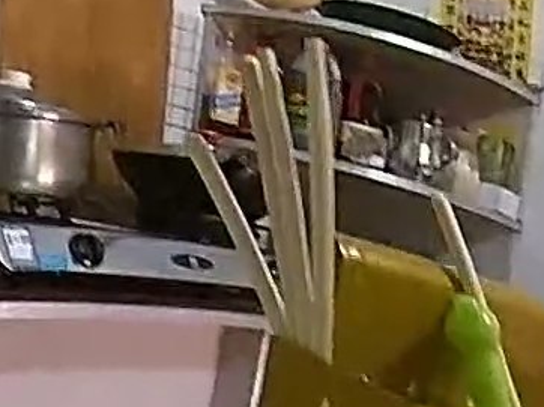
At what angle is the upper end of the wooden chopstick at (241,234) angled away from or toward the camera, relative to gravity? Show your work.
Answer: Ends: upper (191,135); lower (287,334)
Axis, lower to upper (right, down, forward): x=-0.38, y=-0.92, z=0.08
Up: x=0.20, y=-0.98, z=-0.01
Result: Away by 7°.
